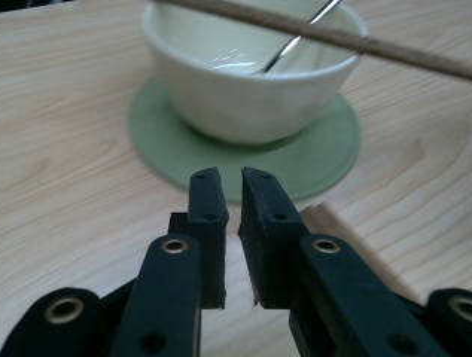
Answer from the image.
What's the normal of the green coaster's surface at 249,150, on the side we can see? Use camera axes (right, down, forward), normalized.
[0.14, -0.67, -0.73]
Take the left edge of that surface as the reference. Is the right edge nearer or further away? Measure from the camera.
Further away
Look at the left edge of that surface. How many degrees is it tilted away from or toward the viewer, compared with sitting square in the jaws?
Toward the viewer by 3 degrees
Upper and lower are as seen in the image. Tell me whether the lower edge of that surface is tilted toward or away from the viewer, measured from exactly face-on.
Toward the viewer
